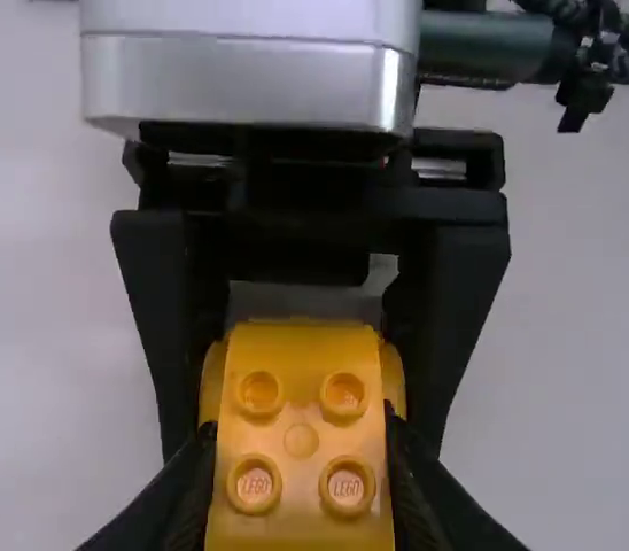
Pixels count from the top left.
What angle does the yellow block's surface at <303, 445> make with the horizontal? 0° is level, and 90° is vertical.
7°

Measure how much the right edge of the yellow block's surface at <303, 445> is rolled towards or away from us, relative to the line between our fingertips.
away from us by 3°

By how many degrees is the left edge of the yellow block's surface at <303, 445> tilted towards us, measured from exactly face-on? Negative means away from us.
3

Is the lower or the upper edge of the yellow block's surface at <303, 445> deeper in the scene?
the upper edge

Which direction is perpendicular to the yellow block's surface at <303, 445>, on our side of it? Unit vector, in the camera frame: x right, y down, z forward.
(0.08, -0.50, -0.86)

